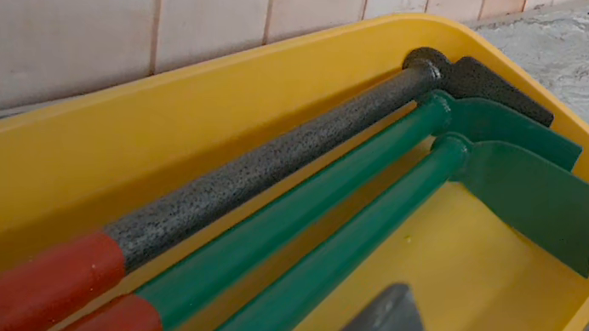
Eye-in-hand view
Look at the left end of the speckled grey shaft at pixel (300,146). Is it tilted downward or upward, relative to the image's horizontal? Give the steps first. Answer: Ends: left (116,251); right (438,68)
Result: Down.
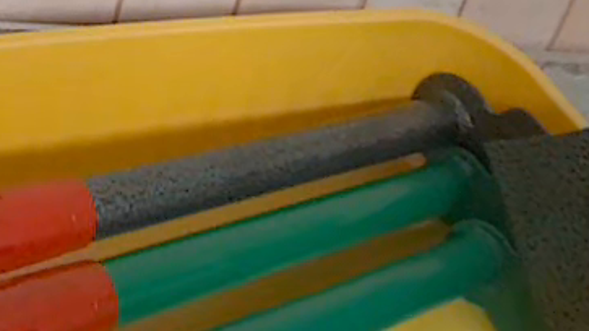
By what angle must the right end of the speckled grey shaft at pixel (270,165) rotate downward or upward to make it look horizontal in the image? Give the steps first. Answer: Ends: right (454,118); left (93,211)
Result: Turn it 14° down.
